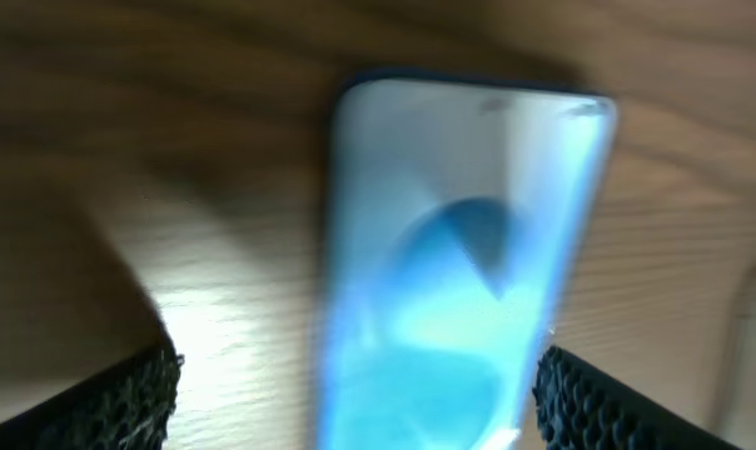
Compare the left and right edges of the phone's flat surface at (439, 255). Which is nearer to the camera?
The left edge
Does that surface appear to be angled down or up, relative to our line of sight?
Down
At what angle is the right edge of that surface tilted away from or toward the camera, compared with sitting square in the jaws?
Away from the camera by 20°
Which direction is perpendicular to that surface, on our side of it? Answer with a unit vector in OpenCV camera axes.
x=0.38, y=0.33, z=-0.86
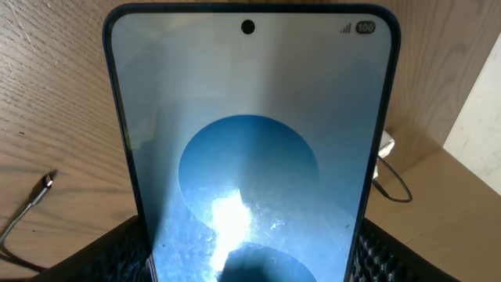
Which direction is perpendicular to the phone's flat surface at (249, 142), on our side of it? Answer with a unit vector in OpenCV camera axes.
x=-0.06, y=0.37, z=-0.93
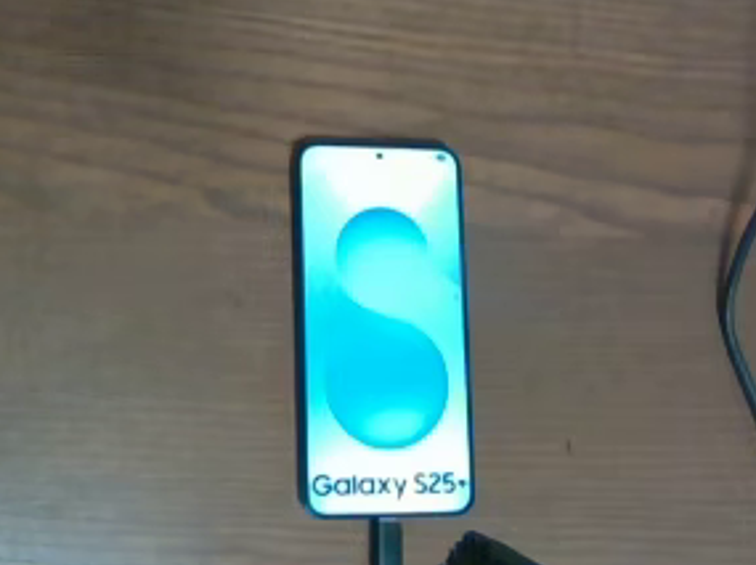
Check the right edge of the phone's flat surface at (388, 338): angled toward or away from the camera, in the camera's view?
Away from the camera
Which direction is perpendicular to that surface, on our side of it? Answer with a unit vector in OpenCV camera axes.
x=0.45, y=-0.10, z=-0.89
